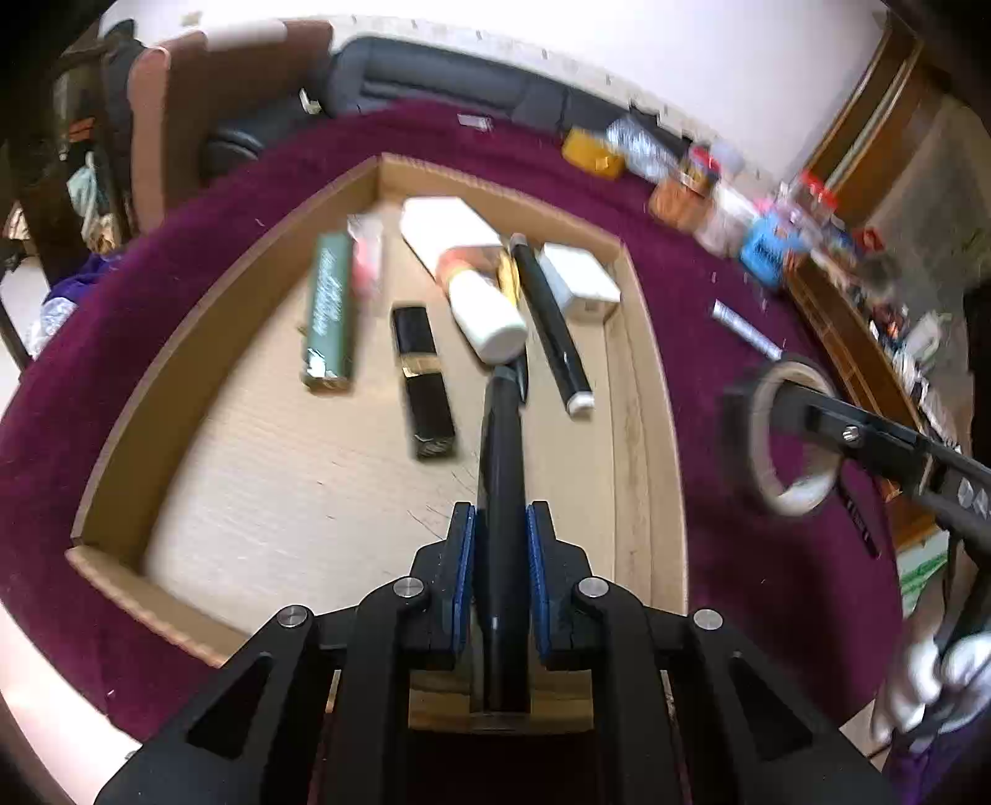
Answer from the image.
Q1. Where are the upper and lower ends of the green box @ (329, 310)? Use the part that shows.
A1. (337, 232) and (327, 389)

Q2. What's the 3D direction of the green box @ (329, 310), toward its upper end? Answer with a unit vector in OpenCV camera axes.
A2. x=-0.13, y=-0.96, z=0.26

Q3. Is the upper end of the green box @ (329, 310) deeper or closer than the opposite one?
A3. Deeper.

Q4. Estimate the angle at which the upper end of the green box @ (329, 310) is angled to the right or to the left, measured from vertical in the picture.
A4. Right by 4 degrees.

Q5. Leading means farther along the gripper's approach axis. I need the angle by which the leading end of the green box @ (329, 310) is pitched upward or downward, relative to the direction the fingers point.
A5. Up by 61 degrees.

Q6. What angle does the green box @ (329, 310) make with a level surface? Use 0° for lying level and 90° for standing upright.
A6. 16 degrees.

